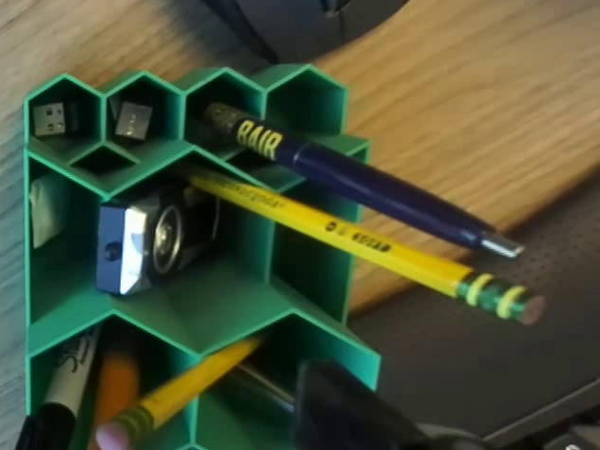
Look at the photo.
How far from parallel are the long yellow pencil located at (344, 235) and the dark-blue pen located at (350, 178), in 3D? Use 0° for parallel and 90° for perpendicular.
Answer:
6°.
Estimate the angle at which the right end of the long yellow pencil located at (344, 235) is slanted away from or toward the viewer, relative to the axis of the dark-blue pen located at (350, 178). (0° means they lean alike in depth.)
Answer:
3° toward.
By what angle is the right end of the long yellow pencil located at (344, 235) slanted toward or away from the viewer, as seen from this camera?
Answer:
40° toward.
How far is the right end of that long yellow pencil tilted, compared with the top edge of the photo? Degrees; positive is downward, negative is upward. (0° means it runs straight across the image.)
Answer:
22
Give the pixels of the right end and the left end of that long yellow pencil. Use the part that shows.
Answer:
(541, 315) and (181, 169)
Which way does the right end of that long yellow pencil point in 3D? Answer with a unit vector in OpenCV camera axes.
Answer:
(0.69, 0.33, -0.65)
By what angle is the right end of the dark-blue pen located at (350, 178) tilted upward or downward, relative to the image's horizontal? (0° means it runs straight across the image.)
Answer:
24° down.
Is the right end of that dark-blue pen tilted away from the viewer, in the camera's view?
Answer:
No.
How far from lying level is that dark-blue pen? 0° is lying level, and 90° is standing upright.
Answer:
60°.
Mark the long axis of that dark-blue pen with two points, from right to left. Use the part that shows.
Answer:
(519, 253) and (204, 112)
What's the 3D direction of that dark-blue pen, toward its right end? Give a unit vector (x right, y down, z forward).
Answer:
(0.67, 0.42, -0.61)
